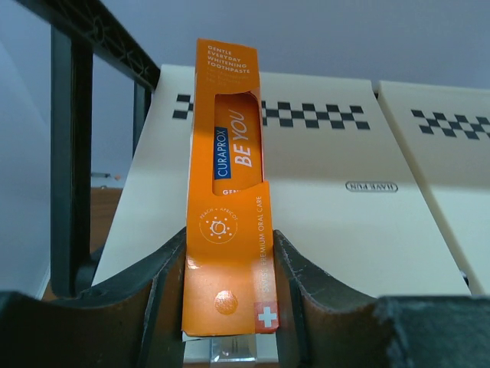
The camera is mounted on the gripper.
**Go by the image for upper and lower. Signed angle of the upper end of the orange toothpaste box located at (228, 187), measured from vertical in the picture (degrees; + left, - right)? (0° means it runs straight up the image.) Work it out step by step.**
Ends: upper (225, 40); lower (231, 335)
Result: 1

